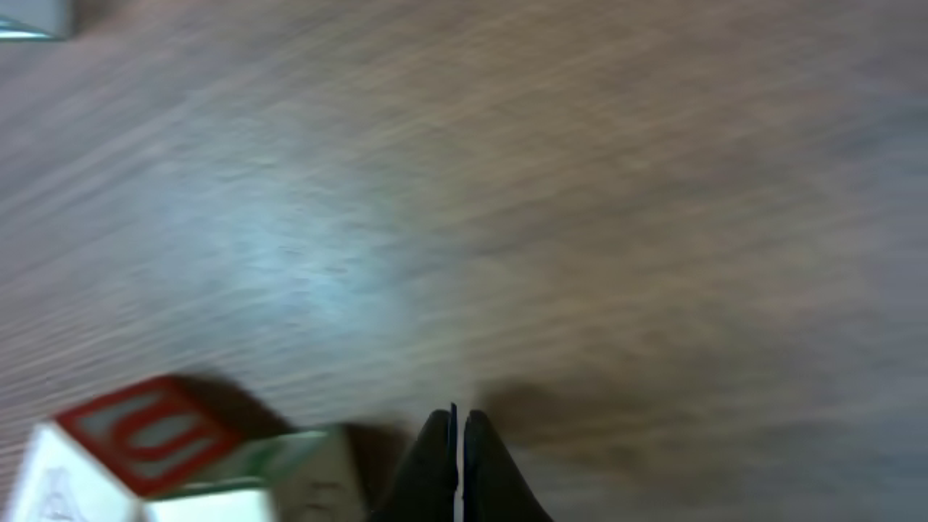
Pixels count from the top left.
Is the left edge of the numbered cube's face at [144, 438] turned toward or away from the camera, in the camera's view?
toward
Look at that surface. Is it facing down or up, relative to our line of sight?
up
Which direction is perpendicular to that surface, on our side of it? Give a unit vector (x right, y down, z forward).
[0.49, -0.85, -0.21]
